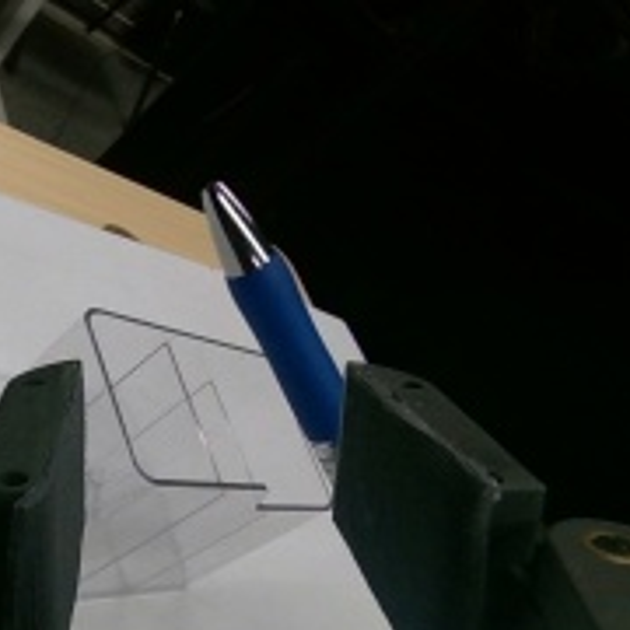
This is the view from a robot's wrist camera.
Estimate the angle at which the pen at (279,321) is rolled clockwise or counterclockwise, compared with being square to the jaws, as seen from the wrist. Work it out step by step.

Ends: lower (342,458); upper (214,182)
Axis, upper to lower (right, down, forward): [0.39, 0.86, 0.32]
Fingers: [-0.19, -0.17, 0.97]
Result: counterclockwise by 27°

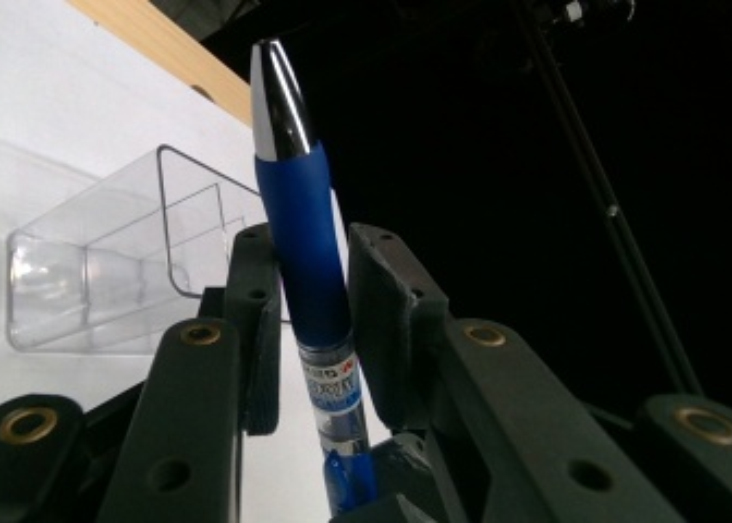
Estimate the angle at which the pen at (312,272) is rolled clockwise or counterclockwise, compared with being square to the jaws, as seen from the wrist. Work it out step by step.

Ends: lower (360,510); upper (265,40)
Axis, upper to lower (right, down, forward): [0.11, 0.83, 0.54]
Fingers: [-0.17, -0.30, 0.94]
Result: counterclockwise by 12°

